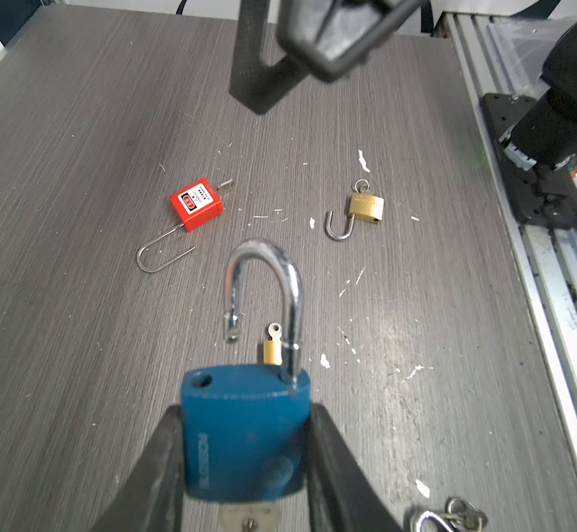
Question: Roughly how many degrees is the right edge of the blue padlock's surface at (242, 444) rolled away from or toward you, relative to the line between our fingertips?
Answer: toward by 1 degree

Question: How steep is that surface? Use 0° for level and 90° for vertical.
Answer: 37 degrees

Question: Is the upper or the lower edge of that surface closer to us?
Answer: upper

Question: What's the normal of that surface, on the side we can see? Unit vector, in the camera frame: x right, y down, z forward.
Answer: [0.14, 0.19, -0.97]

